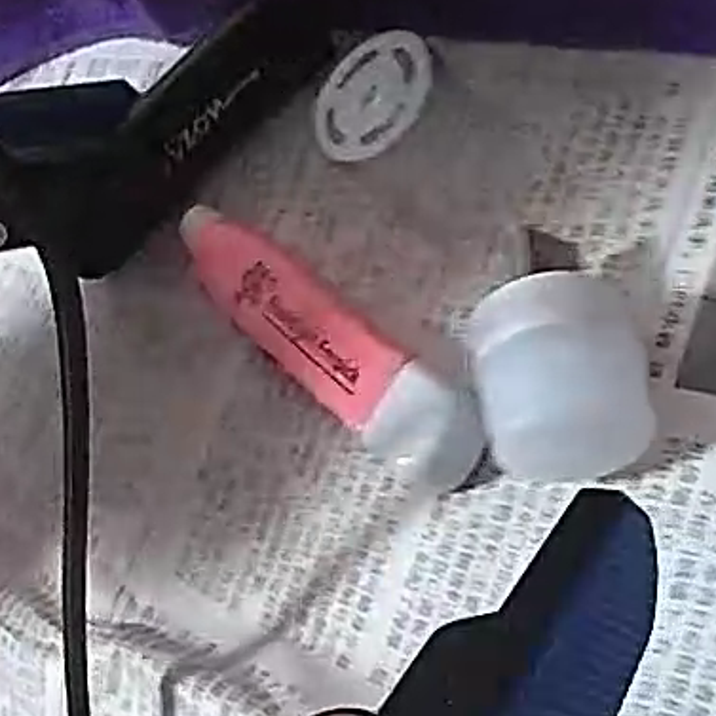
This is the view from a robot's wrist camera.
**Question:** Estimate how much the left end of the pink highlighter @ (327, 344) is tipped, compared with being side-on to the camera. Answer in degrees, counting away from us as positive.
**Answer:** 48

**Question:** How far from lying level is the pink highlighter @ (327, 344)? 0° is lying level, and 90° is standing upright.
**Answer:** 1°.

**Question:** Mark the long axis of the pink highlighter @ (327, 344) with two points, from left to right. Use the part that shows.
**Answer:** (188, 209) and (474, 472)

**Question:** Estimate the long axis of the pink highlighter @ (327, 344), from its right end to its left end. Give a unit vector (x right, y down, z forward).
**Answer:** x=-0.55, y=-0.45, z=0.71

